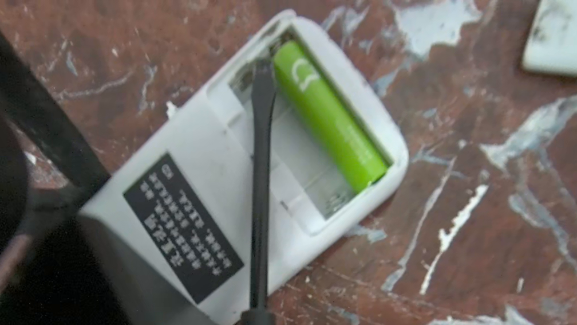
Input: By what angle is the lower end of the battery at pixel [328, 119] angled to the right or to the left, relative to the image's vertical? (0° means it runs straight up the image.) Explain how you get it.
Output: Ends: lower [375, 183]; upper [277, 50]
Result: 36° to the right.
